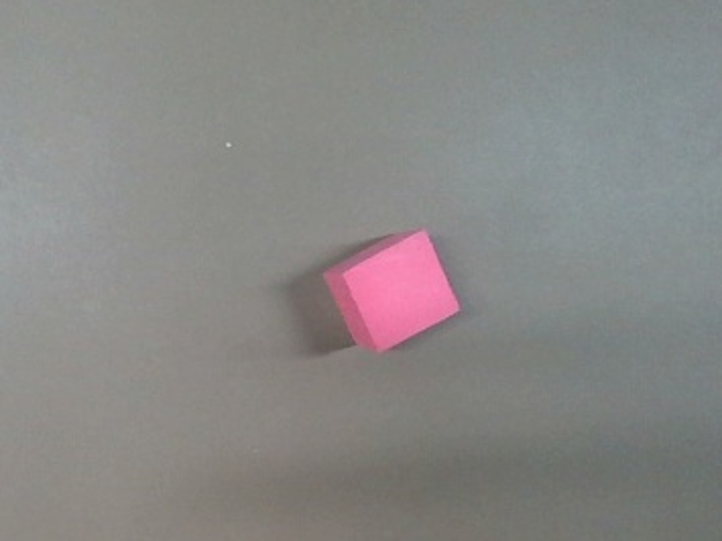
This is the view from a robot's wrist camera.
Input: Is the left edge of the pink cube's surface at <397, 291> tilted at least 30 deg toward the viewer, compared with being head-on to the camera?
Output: No
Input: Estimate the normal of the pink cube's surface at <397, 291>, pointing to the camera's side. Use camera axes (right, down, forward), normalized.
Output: (0.22, 0.01, -0.97)
